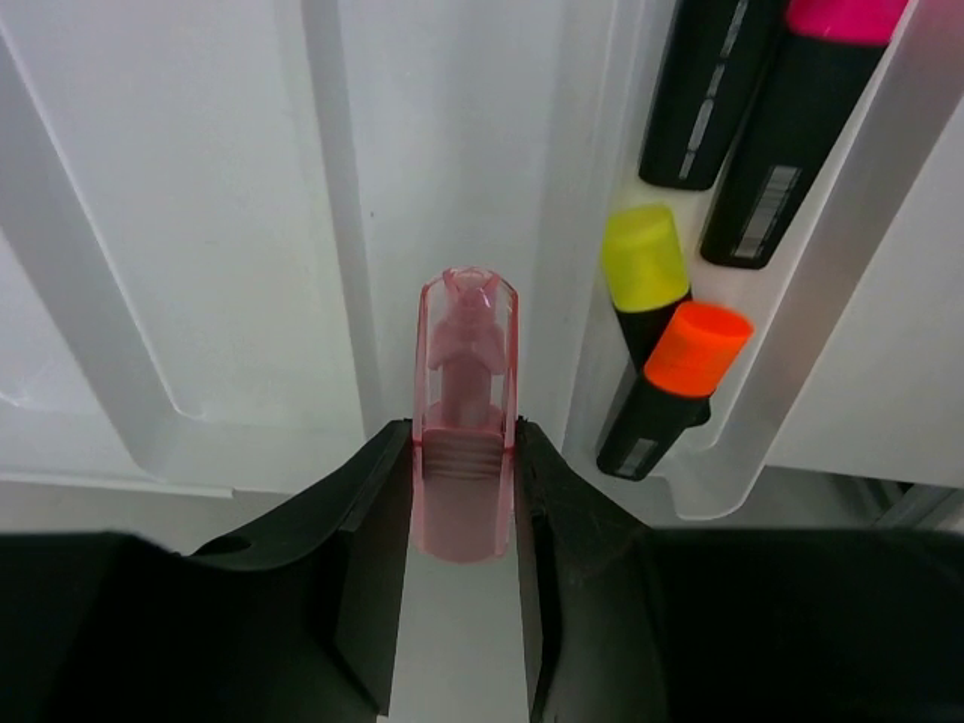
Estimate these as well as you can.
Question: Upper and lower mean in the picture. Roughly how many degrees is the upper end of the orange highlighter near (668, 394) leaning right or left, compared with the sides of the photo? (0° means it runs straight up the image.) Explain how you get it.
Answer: Ends: upper (725, 306); lower (613, 478)
Result: right by 33°

